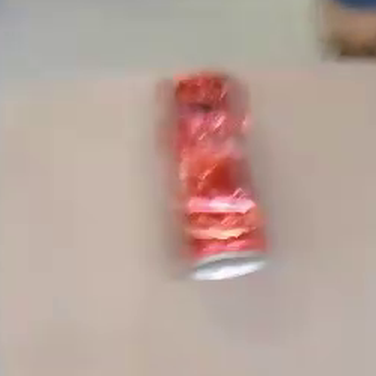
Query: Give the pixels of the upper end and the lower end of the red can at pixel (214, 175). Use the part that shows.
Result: (205, 72) and (227, 277)
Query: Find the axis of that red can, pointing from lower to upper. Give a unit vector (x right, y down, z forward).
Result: (-0.10, -0.92, 0.38)
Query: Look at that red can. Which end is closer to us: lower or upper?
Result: Lower
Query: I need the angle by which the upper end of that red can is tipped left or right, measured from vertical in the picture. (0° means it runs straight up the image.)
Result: 6° left
